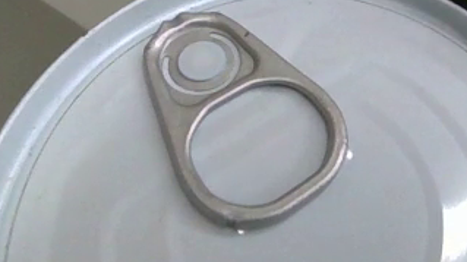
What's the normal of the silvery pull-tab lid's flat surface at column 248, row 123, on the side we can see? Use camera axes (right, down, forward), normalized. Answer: x=-0.04, y=-0.44, z=-0.90
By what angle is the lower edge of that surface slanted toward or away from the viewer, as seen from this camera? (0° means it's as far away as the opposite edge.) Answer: 27 deg toward the viewer
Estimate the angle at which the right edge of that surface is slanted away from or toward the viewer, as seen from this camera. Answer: 1 deg toward the viewer
